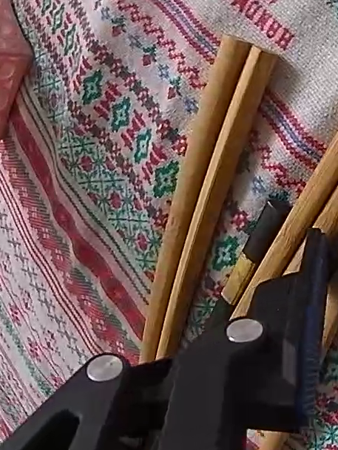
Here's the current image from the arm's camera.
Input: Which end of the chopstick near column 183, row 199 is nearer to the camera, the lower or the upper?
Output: Upper.
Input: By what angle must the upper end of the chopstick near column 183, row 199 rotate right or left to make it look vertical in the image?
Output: Turn it 15 degrees left.
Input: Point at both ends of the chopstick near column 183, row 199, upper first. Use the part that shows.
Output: column 235, row 38 and column 146, row 362
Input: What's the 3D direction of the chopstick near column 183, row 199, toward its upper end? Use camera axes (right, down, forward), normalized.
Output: [0.23, -0.84, -0.50]
